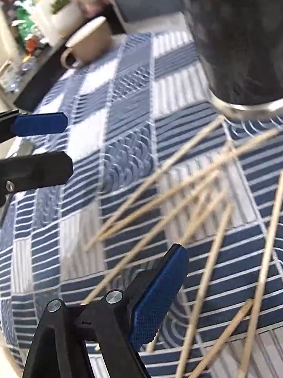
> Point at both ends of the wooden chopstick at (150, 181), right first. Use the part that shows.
(223, 117) and (85, 250)
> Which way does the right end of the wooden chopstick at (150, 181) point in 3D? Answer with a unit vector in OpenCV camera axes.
x=0.72, y=-0.67, z=-0.16
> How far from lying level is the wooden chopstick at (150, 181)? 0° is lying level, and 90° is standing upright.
1 degree
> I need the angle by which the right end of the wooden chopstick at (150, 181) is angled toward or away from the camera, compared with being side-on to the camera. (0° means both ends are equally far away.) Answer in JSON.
{"direction": "toward", "degrees": 8}
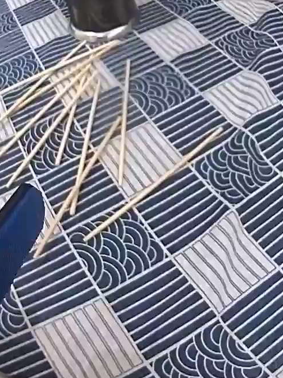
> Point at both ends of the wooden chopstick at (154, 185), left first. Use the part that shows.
(83, 240) and (223, 128)
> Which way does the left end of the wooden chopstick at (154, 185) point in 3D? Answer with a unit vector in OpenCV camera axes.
x=-0.76, y=0.61, z=-0.23
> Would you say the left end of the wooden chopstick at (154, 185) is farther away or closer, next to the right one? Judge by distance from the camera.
closer
